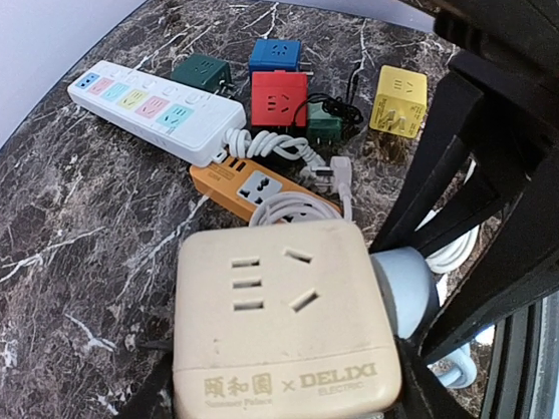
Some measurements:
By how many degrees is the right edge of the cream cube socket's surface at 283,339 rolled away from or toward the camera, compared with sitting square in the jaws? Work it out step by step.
Normal (right, down, forward): [-0.02, -0.64, -0.77]
Line between the fingertips: [1.00, -0.02, -0.04]
Result: away by 1 degree
